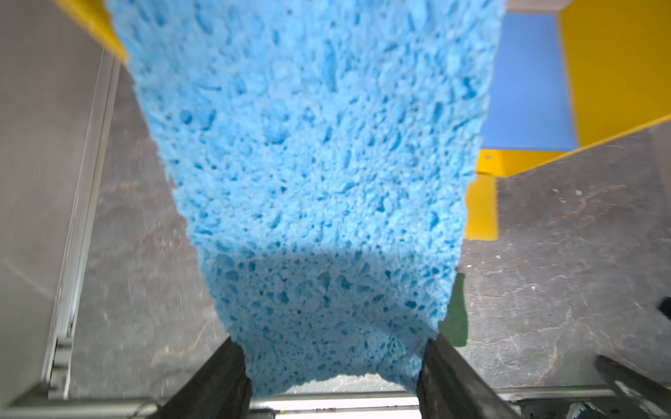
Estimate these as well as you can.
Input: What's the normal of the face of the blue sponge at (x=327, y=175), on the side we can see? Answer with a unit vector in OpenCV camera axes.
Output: (0.01, 0.44, -0.90)
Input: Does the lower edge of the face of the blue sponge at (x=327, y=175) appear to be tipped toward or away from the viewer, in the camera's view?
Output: Away
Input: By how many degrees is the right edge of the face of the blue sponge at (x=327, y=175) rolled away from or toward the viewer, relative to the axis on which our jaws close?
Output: 0 degrees
